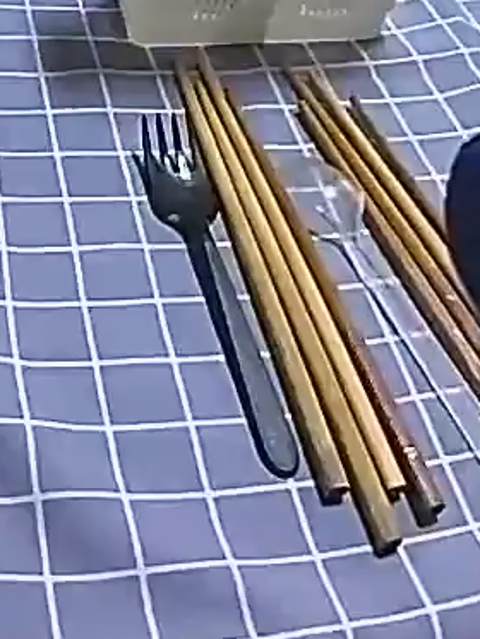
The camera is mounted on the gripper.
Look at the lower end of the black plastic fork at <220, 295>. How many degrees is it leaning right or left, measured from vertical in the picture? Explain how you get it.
Ends: lower <290, 475>; upper <149, 113>
Result: 21° right
